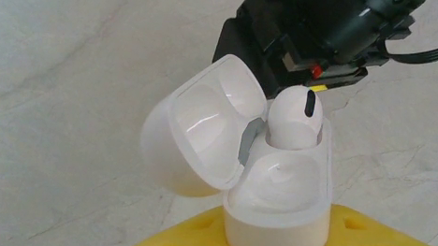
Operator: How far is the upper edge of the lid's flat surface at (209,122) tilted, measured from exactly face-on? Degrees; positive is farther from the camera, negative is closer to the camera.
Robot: 31
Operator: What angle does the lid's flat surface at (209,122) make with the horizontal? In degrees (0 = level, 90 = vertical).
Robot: 18°
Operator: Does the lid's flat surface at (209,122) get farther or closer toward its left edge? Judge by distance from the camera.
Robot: Closer
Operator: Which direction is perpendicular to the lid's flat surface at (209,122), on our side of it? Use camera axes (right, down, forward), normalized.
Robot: [0.46, -0.46, -0.76]
